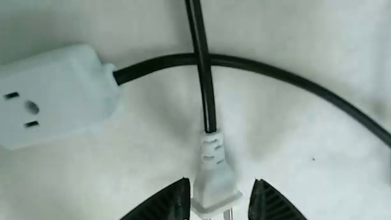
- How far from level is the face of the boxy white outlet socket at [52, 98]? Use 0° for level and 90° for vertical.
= 4 degrees
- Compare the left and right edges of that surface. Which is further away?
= left
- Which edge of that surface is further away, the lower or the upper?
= lower
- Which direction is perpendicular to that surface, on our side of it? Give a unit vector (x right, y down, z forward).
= (-0.10, 0.38, -0.92)
